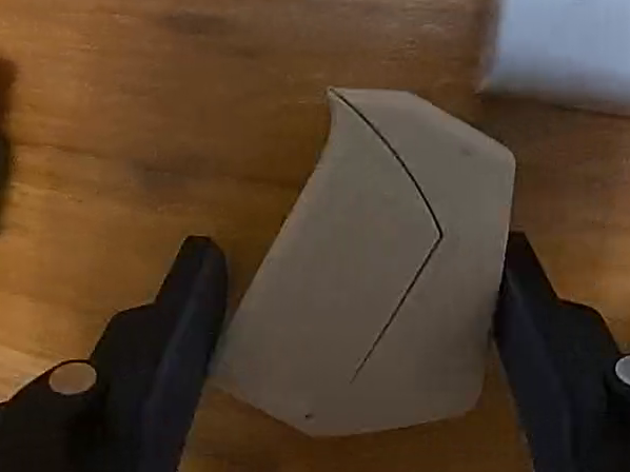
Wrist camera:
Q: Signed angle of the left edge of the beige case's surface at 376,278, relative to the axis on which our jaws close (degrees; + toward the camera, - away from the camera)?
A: 0
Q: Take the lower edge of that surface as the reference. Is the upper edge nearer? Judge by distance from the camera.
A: yes
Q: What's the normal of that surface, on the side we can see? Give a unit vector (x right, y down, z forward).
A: (-0.04, 0.21, -0.98)
